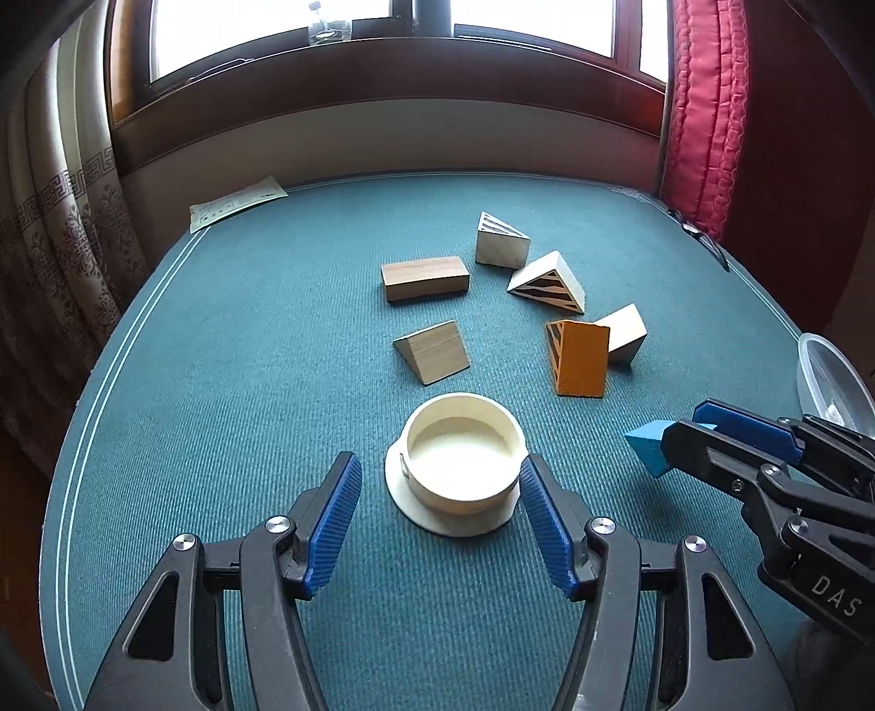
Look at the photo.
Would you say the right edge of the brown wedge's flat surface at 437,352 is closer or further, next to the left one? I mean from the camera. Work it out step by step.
Normal (right, down, forward): (0.38, -0.06, -0.93)
Result: further
